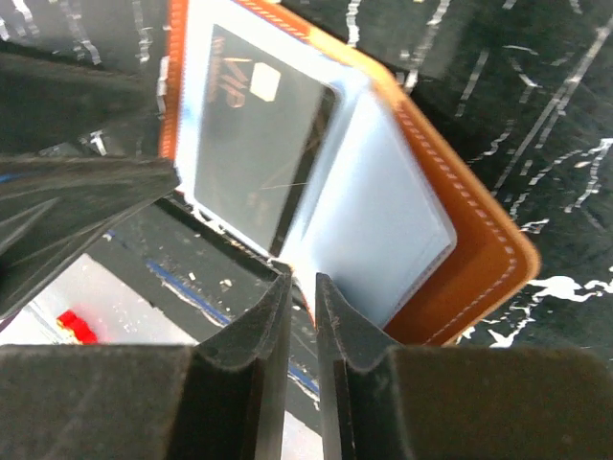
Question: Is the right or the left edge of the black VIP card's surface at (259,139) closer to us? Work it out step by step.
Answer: Normal (right, down, forward): (-0.54, 0.48, -0.69)
Result: The right edge.

